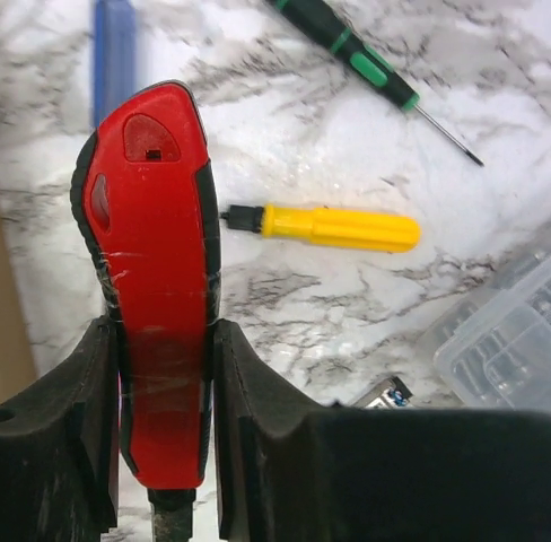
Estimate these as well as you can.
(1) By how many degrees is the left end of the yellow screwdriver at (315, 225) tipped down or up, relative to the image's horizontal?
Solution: up by 6 deg
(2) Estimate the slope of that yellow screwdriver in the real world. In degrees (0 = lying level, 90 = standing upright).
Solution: 0 deg
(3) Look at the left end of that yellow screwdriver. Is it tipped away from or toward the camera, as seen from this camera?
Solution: toward
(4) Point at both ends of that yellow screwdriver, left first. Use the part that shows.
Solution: (220, 215) and (419, 237)
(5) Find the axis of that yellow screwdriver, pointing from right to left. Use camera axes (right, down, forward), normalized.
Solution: [-0.98, -0.11, -0.15]
